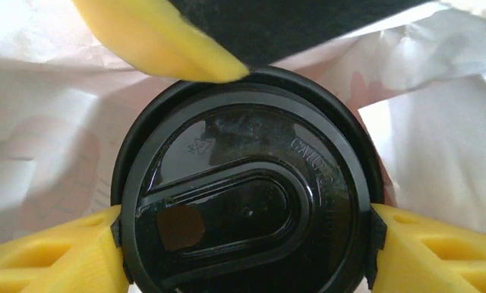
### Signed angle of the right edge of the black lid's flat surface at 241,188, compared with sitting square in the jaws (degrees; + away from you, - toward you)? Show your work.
Normal (right, down, forward): x=0.00, y=0.08, z=-1.00
Line between the fingertips: x=1.00, y=-0.01, z=-0.02
Result: 1

